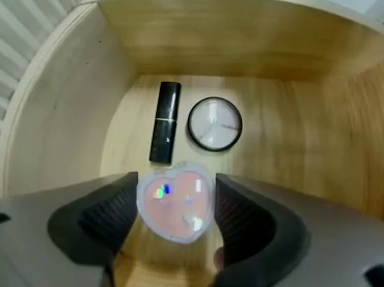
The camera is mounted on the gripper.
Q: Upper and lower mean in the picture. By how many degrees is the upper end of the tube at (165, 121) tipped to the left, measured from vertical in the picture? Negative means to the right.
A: -7
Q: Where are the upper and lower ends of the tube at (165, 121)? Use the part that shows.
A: (170, 81) and (160, 163)
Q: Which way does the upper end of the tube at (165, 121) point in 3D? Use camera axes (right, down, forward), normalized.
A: (0.10, -0.99, -0.04)
